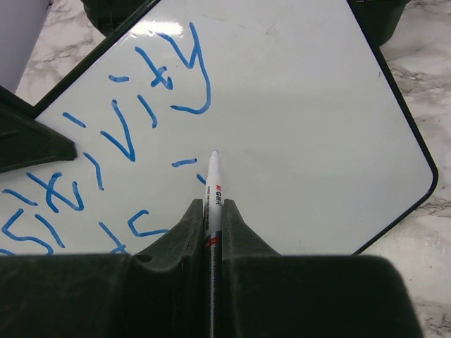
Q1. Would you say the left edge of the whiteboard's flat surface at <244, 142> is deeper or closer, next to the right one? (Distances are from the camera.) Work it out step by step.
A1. Normal (right, down, forward): x=0.19, y=0.33, z=-0.93
Result: Closer.

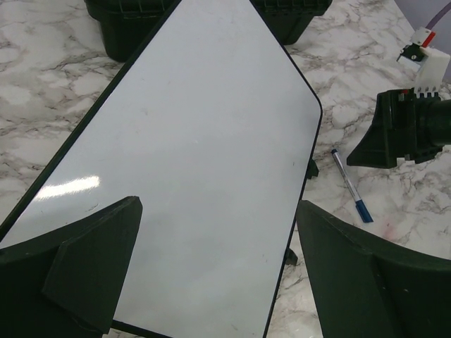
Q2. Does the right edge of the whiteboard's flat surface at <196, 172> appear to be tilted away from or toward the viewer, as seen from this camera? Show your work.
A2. Normal (right, down, forward): x=0.68, y=-0.11, z=-0.72
Result: Away.

